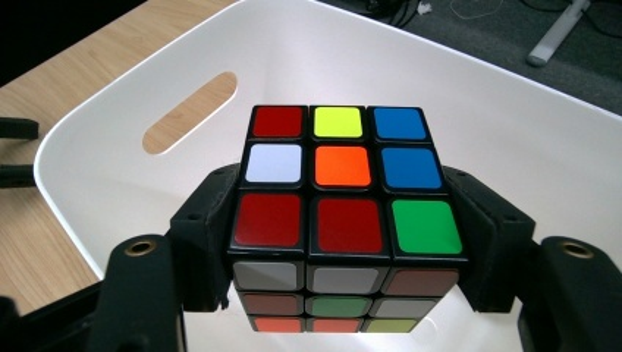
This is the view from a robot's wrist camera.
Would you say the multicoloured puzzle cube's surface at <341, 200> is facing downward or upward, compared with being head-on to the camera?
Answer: Upward
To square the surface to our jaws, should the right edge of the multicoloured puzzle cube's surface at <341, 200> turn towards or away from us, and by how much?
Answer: 0 deg
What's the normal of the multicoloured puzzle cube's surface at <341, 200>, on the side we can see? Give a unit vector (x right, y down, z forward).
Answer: x=0.01, y=-0.60, z=-0.80
